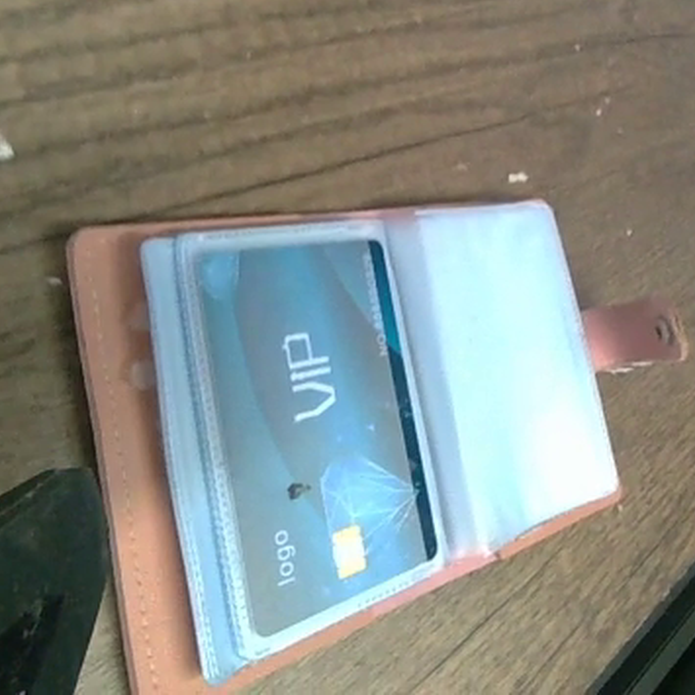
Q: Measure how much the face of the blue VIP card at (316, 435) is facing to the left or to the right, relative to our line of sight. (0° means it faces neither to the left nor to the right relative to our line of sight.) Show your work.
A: Normal (right, down, forward): [0.53, -0.09, -0.84]
Result: 30 deg right
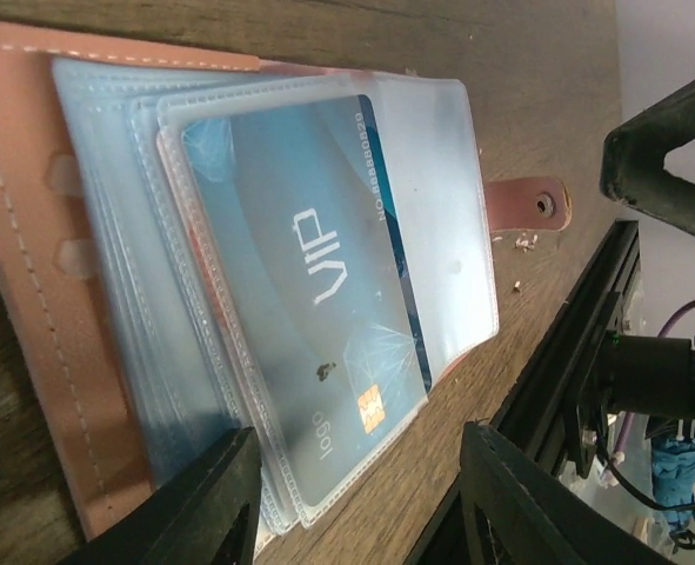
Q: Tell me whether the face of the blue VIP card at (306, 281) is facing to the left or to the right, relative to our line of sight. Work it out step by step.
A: Normal (right, down, forward): [0.74, 0.01, -0.67]
Result: Right
